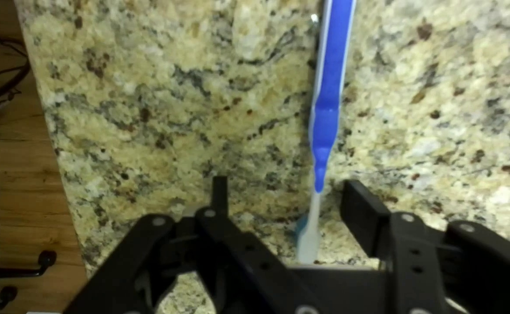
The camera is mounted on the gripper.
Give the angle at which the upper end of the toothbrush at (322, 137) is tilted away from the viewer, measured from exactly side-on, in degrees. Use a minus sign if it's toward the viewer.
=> -28
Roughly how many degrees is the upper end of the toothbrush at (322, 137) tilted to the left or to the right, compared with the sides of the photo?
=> 6° right.
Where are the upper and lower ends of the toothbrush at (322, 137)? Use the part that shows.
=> (337, 0) and (308, 264)
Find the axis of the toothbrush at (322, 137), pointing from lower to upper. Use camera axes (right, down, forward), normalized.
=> (0.00, -0.88, -0.47)
